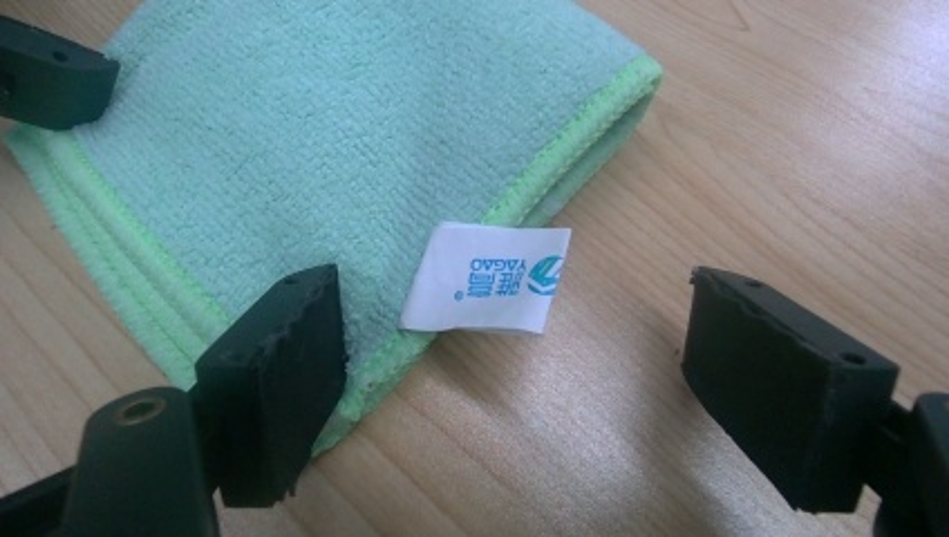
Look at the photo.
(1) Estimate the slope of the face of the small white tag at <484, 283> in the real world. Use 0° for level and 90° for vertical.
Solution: 22 degrees
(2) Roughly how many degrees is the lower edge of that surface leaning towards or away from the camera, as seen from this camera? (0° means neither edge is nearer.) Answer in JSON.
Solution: {"direction": "towards", "degrees": 1}
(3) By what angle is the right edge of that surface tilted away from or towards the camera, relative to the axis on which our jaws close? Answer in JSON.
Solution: {"direction": "towards", "degrees": 1}
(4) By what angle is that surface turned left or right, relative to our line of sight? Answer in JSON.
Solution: {"direction": "none", "degrees": 0}
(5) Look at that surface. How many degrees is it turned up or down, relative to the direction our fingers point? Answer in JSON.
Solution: {"direction": "up", "degrees": 21}
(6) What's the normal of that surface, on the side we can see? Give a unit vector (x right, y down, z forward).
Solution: x=-0.02, y=-0.05, z=-1.00
